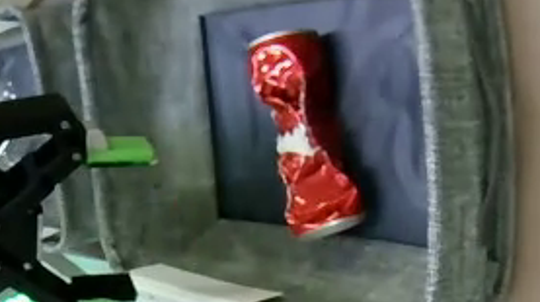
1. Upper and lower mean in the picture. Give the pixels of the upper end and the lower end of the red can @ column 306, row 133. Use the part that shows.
column 282, row 31 and column 327, row 235
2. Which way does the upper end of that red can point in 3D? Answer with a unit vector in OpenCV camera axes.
[-0.21, -0.98, -0.01]
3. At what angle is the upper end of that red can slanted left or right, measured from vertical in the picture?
left by 12 degrees
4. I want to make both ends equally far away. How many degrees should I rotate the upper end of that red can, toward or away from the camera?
0 degrees
